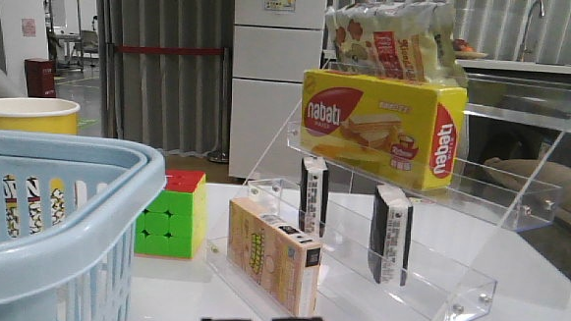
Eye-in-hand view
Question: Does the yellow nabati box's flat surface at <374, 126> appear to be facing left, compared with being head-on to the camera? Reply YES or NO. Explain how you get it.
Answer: Normal (right, down, forward): [-0.83, 0.10, -0.55]
Result: YES

